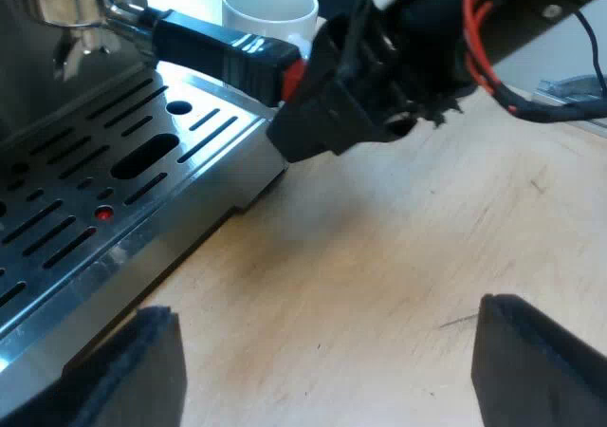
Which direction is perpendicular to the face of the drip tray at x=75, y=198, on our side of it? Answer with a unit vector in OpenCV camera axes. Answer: x=0.10, y=-0.71, z=-0.70
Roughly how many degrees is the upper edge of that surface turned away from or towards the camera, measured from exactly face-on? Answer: away from the camera by 47°
